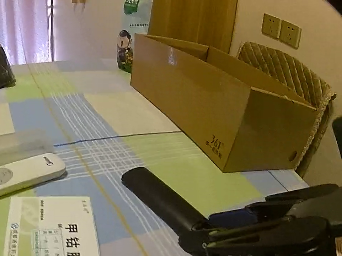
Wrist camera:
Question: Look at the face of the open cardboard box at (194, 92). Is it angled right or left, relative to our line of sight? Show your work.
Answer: Normal (right, down, forward): (-0.84, 0.05, -0.54)
Result: Left

